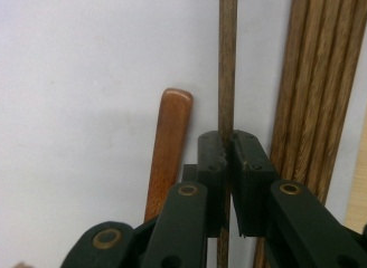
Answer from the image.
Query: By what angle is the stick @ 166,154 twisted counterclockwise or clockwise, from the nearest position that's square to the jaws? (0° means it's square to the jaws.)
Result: 13 deg clockwise
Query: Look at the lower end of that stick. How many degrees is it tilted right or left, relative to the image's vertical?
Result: 13 deg left
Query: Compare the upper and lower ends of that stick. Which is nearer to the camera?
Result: Upper
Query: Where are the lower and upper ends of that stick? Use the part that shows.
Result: 151,222 and 181,90
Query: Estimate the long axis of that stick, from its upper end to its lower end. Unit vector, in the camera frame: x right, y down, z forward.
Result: [-0.22, 0.96, 0.17]
